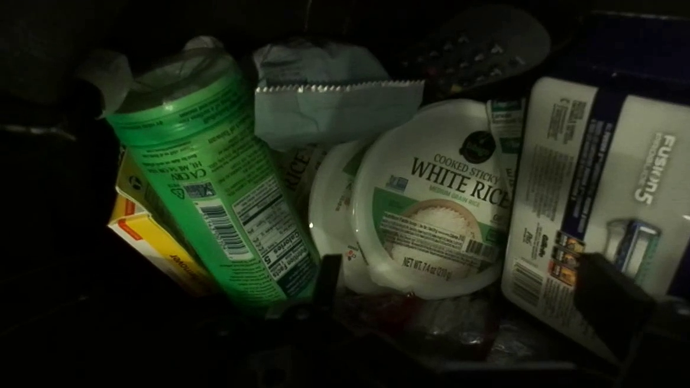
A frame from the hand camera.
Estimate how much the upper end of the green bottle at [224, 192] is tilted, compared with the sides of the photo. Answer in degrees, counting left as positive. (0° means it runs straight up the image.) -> 28
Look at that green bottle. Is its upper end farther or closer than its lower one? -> Closer.
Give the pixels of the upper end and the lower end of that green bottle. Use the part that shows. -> [155, 61] and [285, 308]
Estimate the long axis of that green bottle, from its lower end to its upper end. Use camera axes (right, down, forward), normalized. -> [-0.28, -0.82, -0.49]
